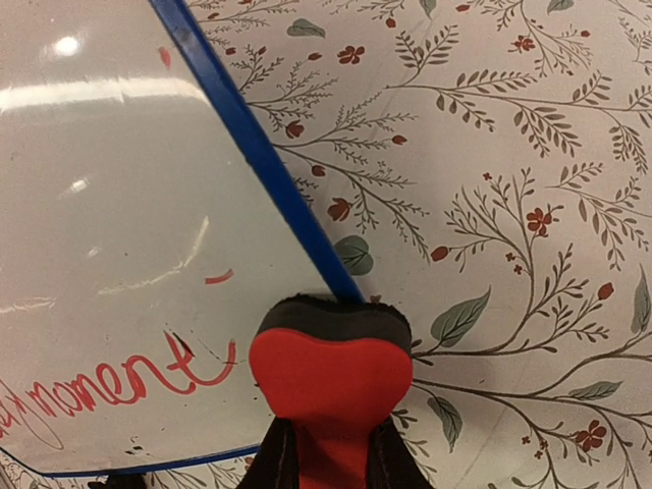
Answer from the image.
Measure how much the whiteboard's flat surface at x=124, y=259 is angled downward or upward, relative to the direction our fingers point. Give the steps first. Normal (right, down, forward): [0.05, 0.46, -0.89]
Fingers: [0.00, -0.43, 0.90]
Result: 2° down
